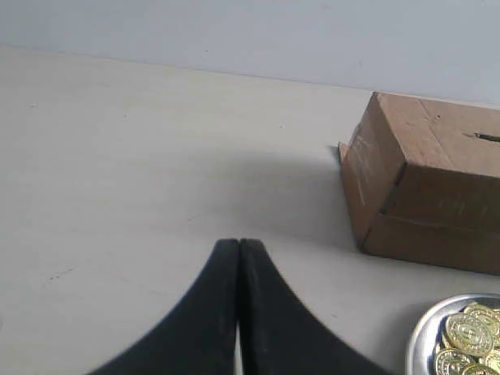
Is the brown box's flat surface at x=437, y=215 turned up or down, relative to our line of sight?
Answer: Down.
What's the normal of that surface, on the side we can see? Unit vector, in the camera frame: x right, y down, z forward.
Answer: (-0.08, 0.62, -0.78)
